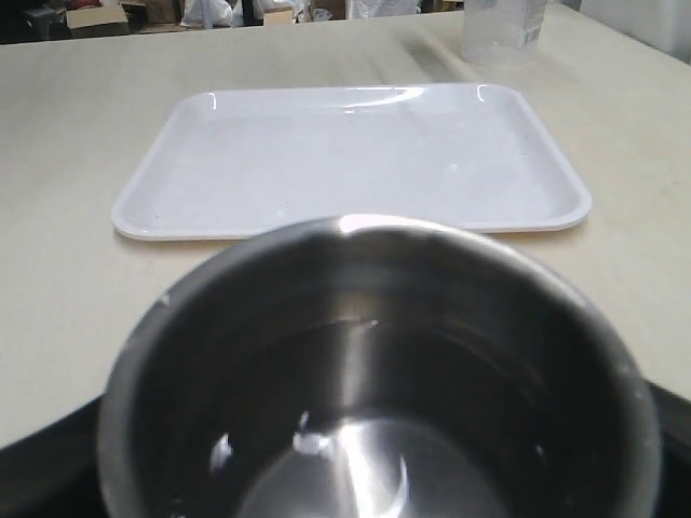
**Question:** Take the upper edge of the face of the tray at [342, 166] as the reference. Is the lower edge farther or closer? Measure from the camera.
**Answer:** Closer.

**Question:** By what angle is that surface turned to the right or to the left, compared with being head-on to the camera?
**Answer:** 2 deg left.

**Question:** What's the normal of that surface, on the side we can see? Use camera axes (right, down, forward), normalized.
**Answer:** [-0.01, -0.77, -0.64]

